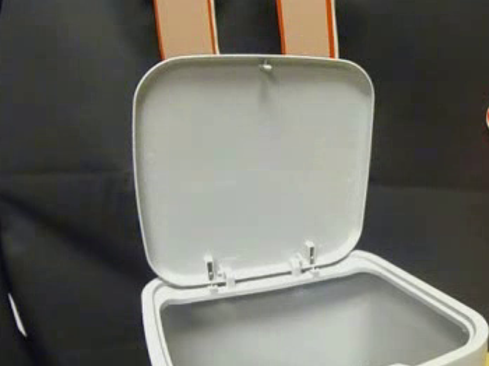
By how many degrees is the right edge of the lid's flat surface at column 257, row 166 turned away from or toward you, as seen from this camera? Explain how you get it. Normal (right, down, forward): [0.30, 0.29, -0.91]
Result: Away from me by 20°.
